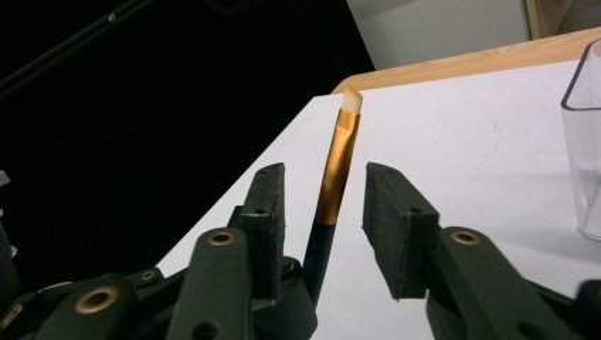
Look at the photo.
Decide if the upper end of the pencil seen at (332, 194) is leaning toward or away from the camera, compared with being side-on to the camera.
toward the camera
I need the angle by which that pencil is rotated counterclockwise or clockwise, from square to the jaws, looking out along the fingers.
10° clockwise
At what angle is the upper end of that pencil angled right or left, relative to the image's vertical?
13° right
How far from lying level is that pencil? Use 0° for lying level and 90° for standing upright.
45°
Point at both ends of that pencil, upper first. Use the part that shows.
(355, 89) and (307, 303)
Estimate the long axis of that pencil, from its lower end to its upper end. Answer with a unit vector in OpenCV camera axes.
(0.17, -0.94, -0.29)
